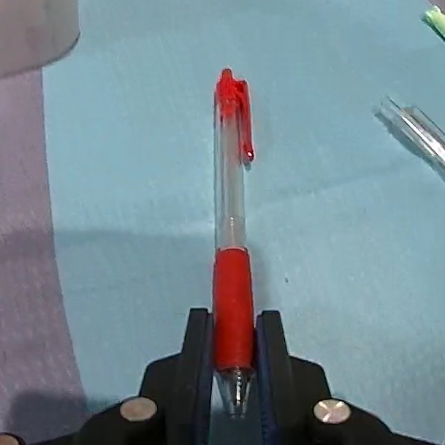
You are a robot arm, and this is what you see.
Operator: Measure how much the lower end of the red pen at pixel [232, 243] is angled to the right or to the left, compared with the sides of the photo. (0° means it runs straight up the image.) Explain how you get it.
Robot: Ends: lower [233, 417]; upper [231, 68]
Result: 0 deg
